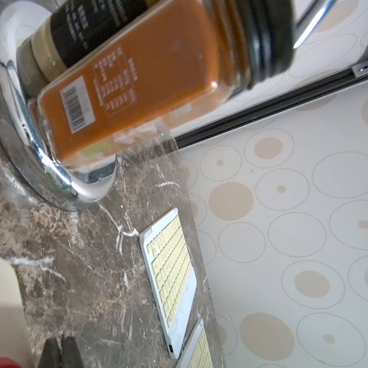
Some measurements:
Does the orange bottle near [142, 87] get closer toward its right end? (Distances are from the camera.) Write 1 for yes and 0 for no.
1
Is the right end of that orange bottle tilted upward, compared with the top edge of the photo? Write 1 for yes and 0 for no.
1
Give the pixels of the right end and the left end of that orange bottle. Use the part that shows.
[292, 11] and [45, 136]
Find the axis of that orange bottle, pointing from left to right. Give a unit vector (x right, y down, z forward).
x=0.97, y=-0.25, z=-0.08
